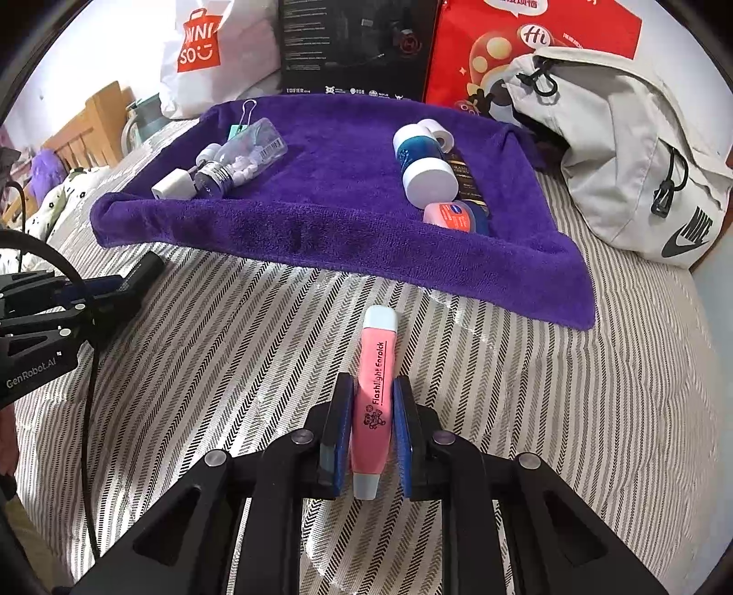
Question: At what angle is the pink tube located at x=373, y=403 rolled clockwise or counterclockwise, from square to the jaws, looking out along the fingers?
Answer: 5° clockwise

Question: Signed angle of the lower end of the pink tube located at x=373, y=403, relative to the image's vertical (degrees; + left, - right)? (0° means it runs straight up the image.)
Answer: 4

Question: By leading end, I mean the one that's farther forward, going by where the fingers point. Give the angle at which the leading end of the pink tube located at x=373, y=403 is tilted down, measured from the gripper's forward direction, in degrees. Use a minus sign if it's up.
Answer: -49

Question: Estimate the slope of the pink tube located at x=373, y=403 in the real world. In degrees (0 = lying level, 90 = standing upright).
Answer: 5°

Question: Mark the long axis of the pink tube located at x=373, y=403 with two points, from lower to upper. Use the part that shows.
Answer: x=366, y=500 and x=380, y=305

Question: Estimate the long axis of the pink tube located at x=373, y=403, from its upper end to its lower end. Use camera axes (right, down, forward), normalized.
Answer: (-0.08, 0.88, -0.48)

